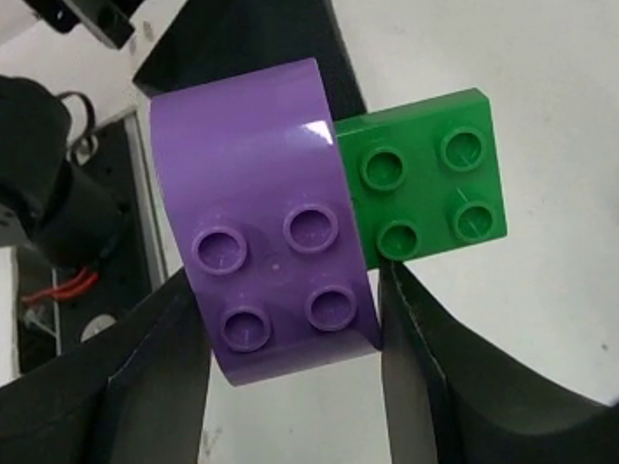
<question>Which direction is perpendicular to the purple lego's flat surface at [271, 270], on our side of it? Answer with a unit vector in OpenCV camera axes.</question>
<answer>(0.07, 0.47, -0.88)</answer>
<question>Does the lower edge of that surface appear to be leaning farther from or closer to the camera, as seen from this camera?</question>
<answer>farther</answer>
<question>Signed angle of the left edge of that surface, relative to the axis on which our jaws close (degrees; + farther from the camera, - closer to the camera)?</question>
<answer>-5</answer>
